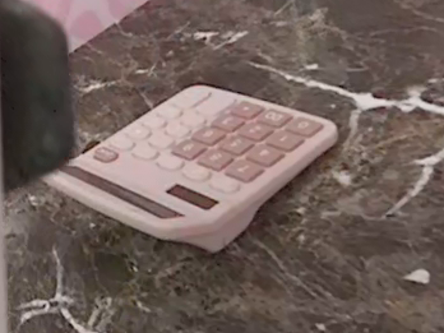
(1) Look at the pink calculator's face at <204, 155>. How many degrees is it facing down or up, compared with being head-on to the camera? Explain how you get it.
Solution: Normal (right, down, forward): x=-0.13, y=-0.84, z=-0.52
Result: up by 59 degrees
